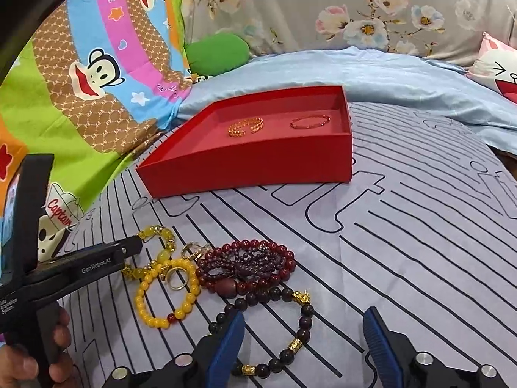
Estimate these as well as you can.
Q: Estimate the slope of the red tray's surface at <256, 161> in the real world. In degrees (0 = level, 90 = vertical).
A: 88°.
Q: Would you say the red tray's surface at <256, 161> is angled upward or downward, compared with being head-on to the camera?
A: Downward.
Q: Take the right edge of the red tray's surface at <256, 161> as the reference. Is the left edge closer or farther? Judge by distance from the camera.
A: Farther.
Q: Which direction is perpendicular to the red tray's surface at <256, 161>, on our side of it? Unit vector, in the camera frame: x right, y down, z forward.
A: [-0.21, 0.66, -0.72]
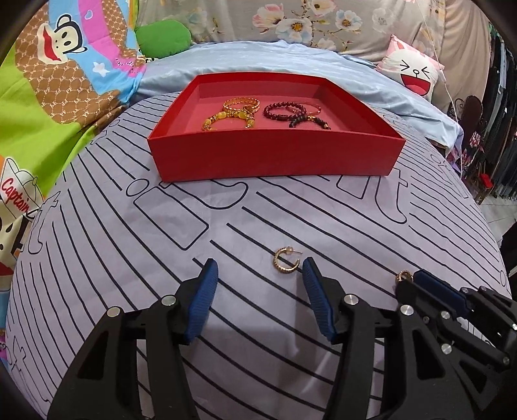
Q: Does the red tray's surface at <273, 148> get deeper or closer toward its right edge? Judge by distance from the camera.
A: Deeper.
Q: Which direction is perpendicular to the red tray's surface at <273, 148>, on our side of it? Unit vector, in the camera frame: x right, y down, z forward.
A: [0.09, 0.80, -0.59]
